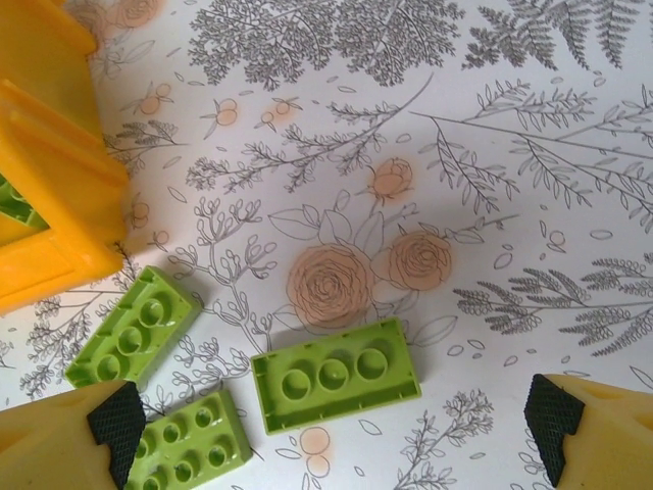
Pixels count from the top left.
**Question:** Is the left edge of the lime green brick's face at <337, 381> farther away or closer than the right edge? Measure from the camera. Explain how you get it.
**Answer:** Normal (right, down, forward): [-0.23, -0.26, -0.94]
Result: Farther away.

